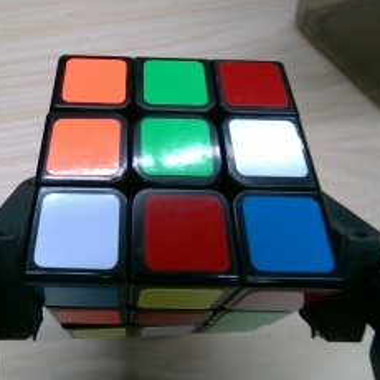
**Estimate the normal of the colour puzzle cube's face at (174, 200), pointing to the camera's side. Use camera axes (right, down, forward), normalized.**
x=0.16, y=-0.46, z=-0.87

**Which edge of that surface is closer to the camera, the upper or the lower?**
lower

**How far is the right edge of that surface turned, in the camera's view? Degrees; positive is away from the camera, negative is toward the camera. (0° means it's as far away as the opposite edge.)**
8

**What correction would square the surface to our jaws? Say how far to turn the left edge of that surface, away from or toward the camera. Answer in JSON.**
{"turn": "away", "degrees": 1}

